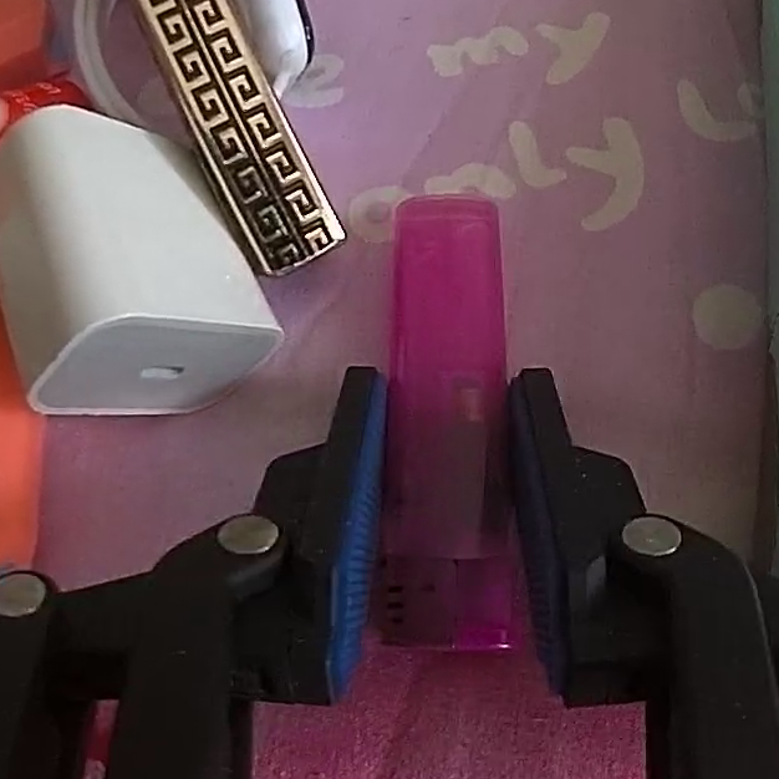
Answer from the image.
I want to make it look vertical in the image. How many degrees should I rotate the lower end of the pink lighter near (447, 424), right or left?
turn it right by 1°
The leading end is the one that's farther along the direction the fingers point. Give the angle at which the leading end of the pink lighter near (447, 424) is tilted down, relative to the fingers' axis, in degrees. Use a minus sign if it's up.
-40
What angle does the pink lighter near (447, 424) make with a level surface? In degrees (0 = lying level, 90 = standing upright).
0°
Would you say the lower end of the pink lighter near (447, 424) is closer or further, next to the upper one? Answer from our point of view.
closer
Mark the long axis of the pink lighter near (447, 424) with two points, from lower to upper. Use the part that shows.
(442, 650) and (450, 195)
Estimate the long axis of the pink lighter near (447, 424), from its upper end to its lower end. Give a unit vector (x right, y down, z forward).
(-0.05, 0.94, -0.35)
